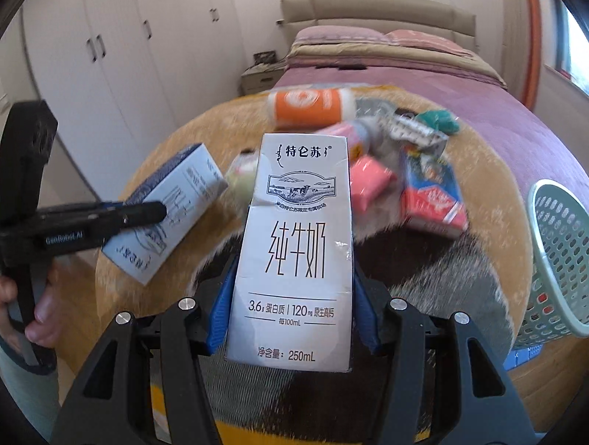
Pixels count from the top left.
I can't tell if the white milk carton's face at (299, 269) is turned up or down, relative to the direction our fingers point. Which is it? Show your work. Normal (right, down, forward): [-0.04, -0.43, -0.90]
Fingers: [0.00, -0.33, 0.95]
Result: up
